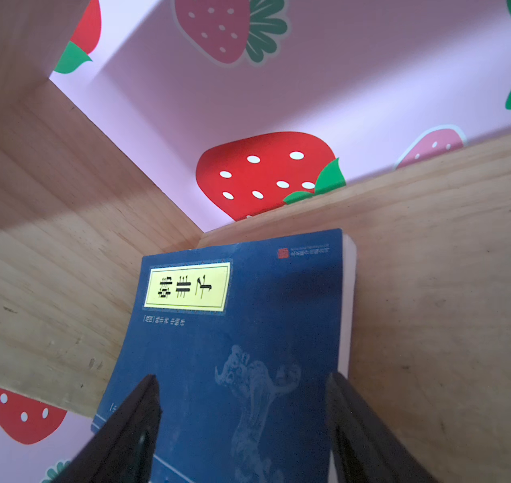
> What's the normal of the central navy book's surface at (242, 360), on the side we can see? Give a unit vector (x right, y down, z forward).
x=-0.59, y=-0.42, z=-0.69
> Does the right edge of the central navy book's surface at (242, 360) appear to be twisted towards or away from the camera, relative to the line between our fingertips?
towards
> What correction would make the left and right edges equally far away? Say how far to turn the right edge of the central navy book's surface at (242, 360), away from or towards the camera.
turn it 39° away from the camera
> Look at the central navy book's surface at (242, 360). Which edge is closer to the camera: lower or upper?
lower
